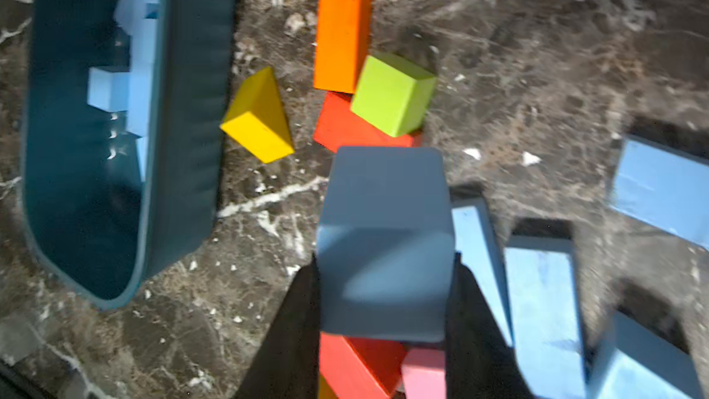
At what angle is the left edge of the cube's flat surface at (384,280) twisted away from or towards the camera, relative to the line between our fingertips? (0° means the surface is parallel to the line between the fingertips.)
2° away
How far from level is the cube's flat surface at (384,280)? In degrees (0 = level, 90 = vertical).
30°
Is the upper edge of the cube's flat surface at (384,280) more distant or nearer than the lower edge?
nearer
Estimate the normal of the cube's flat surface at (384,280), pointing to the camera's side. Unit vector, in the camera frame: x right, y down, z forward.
[-0.10, 0.55, -0.83]
